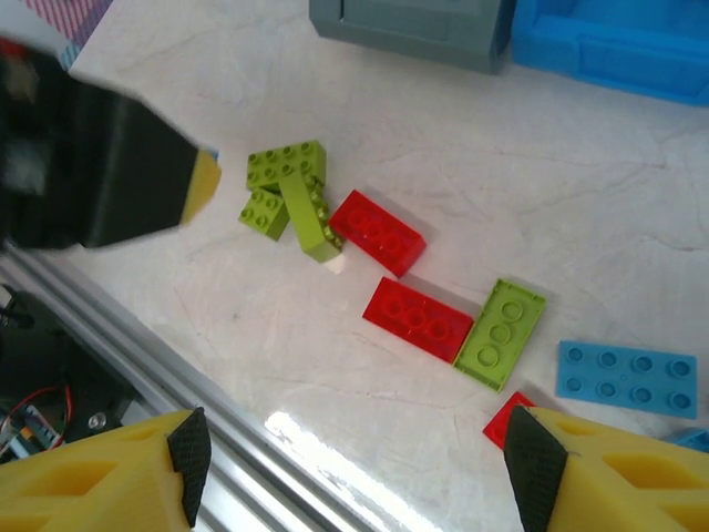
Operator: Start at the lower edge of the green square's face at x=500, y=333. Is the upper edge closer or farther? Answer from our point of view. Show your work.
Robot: Normal (right, down, forward): x=-0.37, y=-0.29, z=-0.88
Result: Farther.
